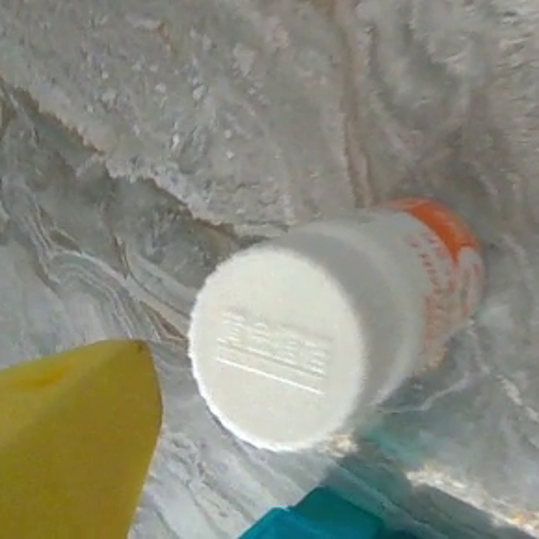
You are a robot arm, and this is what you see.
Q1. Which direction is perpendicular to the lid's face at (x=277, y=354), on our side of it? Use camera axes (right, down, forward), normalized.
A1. [-0.52, 0.18, -0.84]

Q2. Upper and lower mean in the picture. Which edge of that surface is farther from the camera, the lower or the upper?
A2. Lower

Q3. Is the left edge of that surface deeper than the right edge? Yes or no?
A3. Yes

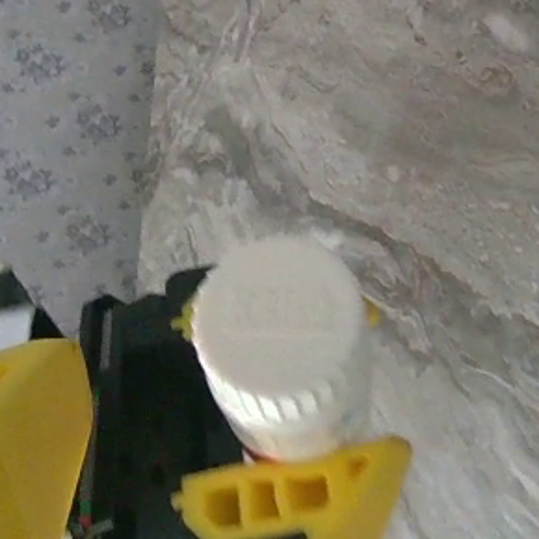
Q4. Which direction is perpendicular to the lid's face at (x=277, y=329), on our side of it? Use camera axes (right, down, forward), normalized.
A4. [-0.14, -0.43, -0.89]

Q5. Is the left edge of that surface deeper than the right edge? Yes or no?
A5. Yes

